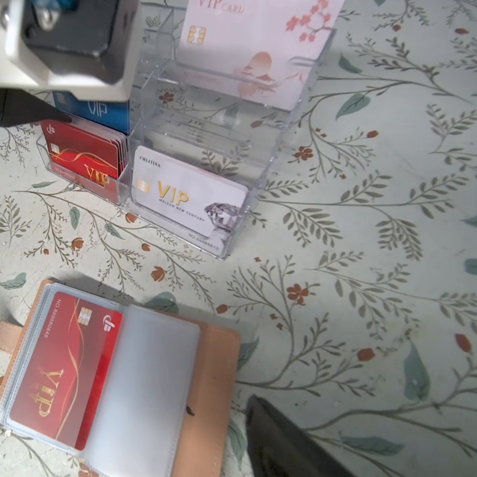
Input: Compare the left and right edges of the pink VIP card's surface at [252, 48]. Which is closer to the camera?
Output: Right
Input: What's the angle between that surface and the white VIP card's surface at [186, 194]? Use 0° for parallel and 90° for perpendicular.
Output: 11 deg
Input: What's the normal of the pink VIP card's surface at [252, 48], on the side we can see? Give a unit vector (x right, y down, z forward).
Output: [-0.25, 0.37, -0.89]
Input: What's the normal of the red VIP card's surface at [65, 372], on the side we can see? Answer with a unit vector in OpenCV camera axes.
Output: [0.32, -0.40, -0.86]
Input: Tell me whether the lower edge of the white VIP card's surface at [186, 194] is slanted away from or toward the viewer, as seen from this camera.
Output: Away
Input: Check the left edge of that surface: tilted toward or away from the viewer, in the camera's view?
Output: Away
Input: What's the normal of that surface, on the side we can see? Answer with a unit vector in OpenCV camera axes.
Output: [-0.31, 0.53, -0.79]
